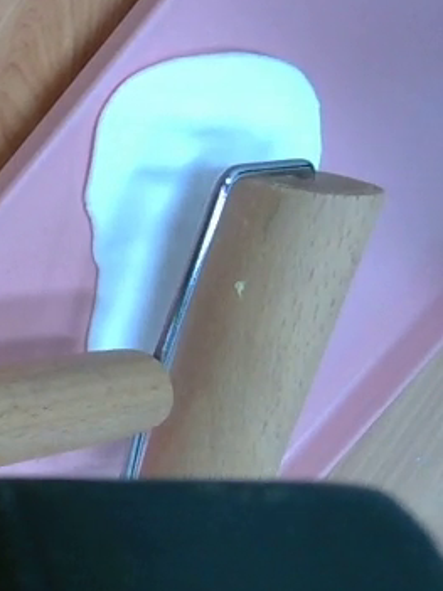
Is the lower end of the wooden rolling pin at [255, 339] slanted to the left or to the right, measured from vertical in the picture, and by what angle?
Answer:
19° left.
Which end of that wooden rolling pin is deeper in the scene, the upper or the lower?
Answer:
Lower.
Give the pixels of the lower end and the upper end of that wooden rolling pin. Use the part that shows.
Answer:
[201, 499] and [312, 171]
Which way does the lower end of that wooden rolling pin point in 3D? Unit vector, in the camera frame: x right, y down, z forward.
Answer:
(-0.24, 0.92, 0.32)
